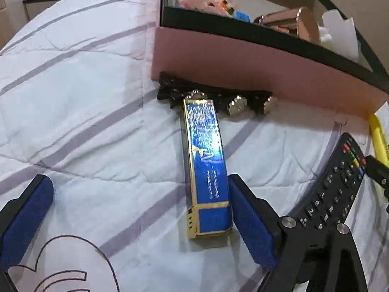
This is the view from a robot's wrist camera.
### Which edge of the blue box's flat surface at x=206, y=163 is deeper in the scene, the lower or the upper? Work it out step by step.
Normal (right, down, forward): [0.24, -0.45, -0.86]
Result: the upper edge

